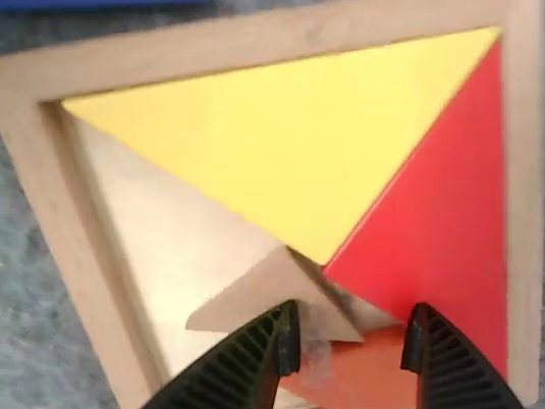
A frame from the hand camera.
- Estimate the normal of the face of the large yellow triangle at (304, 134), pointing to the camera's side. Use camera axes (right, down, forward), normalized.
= x=-0.02, y=0.24, z=-0.97
